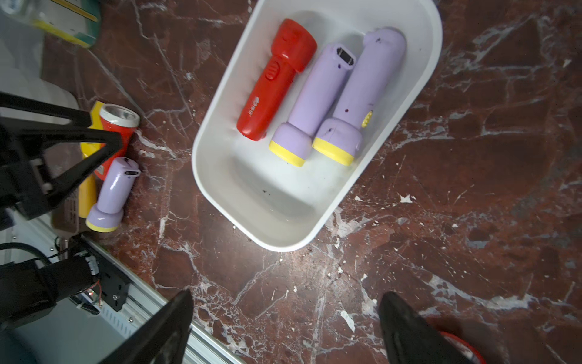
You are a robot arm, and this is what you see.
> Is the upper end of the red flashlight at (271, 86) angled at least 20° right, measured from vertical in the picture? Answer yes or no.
Yes.
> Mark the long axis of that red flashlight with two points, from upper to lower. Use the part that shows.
(303, 27) and (244, 135)
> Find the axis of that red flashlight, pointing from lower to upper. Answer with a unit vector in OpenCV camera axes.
[0.56, -0.78, -0.29]
